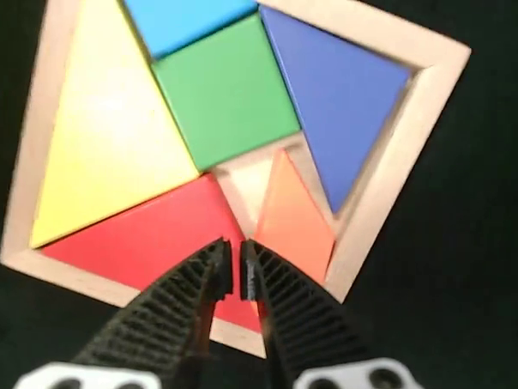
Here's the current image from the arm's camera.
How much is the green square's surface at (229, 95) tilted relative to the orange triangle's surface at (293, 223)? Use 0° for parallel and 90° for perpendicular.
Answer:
1 deg
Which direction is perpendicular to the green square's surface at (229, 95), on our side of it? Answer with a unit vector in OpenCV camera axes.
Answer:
x=-0.06, y=0.28, z=-0.96
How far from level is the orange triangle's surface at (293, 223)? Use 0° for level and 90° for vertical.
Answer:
2 deg
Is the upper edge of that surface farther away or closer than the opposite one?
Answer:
closer
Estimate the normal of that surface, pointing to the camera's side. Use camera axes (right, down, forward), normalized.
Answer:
x=-0.08, y=0.28, z=-0.96
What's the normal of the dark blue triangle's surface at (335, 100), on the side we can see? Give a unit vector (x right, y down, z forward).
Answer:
x=-0.07, y=0.29, z=-0.95
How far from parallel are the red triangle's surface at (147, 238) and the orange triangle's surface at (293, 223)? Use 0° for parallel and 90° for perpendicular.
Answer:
1 deg
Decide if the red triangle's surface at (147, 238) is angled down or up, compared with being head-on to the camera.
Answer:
down
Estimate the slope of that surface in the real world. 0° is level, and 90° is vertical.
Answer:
1 deg
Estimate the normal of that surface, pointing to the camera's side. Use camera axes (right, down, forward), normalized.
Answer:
x=-0.07, y=0.29, z=-0.95
